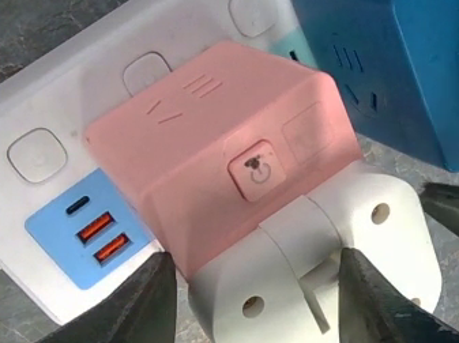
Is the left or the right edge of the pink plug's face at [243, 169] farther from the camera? Right
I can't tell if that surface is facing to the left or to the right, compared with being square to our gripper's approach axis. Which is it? Right
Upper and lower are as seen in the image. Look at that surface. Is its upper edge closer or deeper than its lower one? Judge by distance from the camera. Closer
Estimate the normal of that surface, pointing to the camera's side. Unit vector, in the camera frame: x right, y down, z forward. x=0.34, y=0.19, z=-0.92
